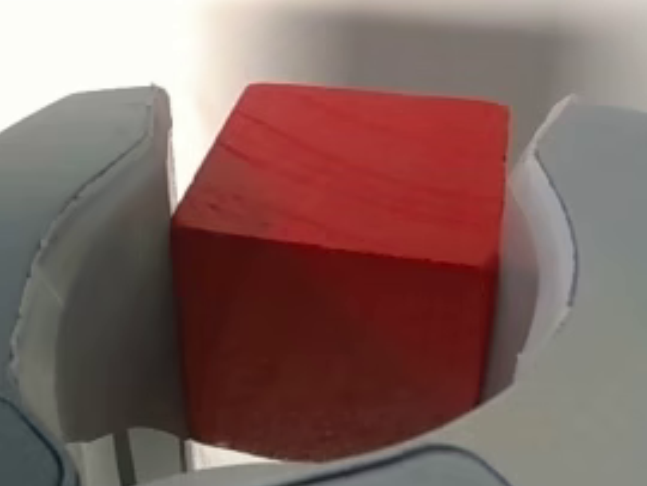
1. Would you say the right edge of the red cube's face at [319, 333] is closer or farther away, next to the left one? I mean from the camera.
closer
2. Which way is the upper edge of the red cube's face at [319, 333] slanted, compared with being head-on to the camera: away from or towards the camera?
towards the camera
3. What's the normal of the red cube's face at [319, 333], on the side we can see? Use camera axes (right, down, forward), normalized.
x=-0.17, y=0.53, z=-0.83
